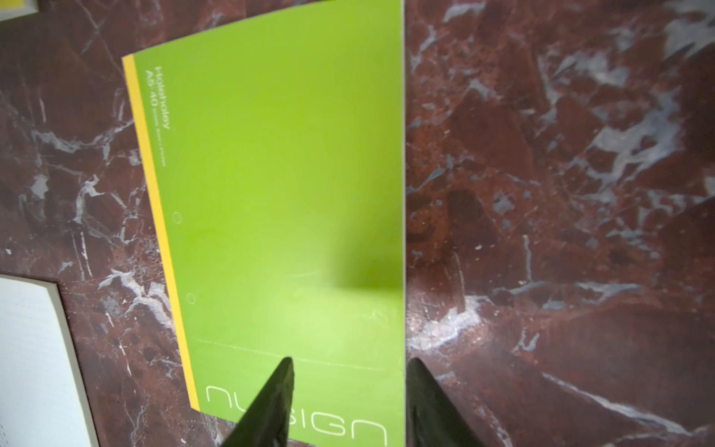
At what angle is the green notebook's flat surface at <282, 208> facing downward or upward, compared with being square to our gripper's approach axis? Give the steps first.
Normal (right, down, forward): x=-0.21, y=0.19, z=-0.96
Fingers: x=-0.02, y=-0.44, z=0.90
Result: 15° up
